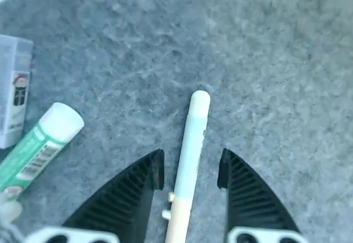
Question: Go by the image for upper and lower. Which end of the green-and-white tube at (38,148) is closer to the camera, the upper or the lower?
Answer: The upper end.

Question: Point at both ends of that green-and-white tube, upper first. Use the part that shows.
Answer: (72,108) and (0,194)

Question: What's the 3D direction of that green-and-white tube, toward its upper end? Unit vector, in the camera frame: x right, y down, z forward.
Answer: (0.67, -0.73, -0.15)

